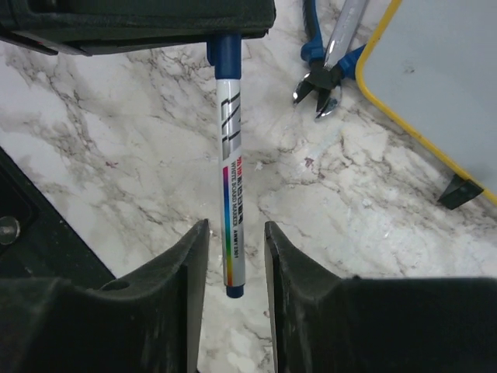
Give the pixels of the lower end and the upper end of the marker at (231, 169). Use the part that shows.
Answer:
(235, 298) and (227, 34)
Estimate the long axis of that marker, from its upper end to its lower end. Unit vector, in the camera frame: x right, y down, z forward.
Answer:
[0.02, 0.97, 0.24]
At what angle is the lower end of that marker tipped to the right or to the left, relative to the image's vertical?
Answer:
2° to the right
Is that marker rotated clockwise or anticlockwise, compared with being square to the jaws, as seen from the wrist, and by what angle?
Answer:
0°
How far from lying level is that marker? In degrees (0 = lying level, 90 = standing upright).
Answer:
20°
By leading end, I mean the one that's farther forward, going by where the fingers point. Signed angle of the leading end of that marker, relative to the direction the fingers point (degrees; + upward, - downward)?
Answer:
55
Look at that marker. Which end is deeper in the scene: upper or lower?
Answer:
the lower end
